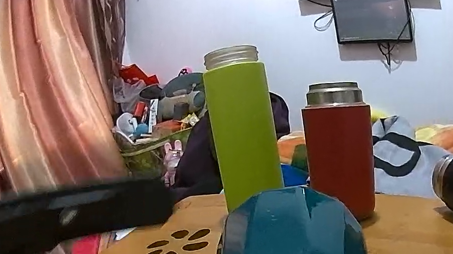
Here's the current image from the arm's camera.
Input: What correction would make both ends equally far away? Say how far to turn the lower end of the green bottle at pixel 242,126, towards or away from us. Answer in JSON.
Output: {"turn": "towards", "degrees": 4}
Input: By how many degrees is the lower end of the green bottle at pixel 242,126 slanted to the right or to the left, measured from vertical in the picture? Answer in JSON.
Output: {"direction": "right", "degrees": 9}
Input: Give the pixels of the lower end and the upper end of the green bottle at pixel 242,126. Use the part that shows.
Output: 255,207 and 230,47
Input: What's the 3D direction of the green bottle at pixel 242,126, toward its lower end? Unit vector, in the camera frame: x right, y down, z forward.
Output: (0.18, 0.98, 0.05)
